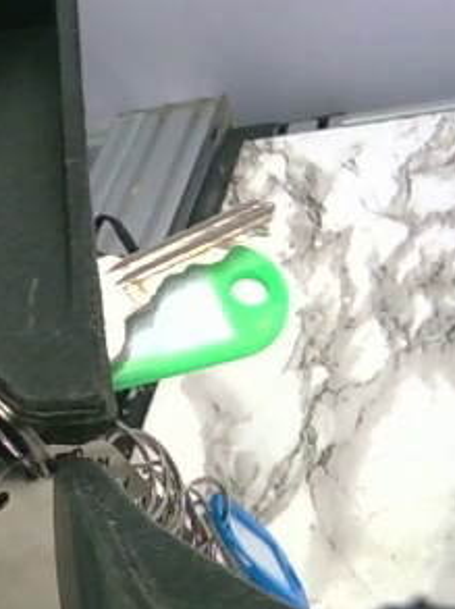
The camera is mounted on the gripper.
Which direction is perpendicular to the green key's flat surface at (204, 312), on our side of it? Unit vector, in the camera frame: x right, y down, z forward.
(0.19, -0.38, -0.91)

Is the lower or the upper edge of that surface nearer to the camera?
The lower edge.

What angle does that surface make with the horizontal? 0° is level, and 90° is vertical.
35°.

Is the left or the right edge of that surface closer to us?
The left edge.

